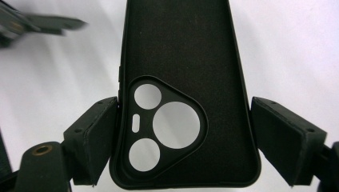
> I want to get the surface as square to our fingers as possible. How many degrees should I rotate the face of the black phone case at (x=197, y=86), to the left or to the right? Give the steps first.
Normal (right, down, forward): x=0.05, y=-0.33, z=-0.94
Fingers: x=-0.01, y=-0.31, z=0.95
Result: turn it 3° to the left
